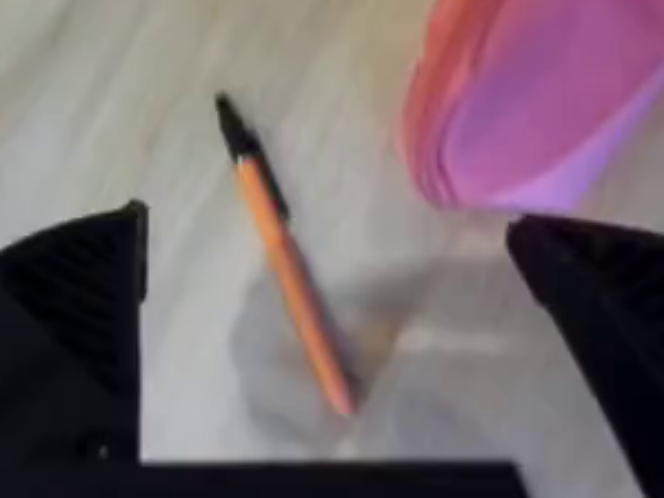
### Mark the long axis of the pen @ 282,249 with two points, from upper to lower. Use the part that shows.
222,92 and 345,416

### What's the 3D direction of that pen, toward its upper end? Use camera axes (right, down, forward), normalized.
[-0.35, -0.92, 0.18]

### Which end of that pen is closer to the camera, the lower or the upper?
the lower end

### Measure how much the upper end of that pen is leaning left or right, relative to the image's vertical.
left by 21°

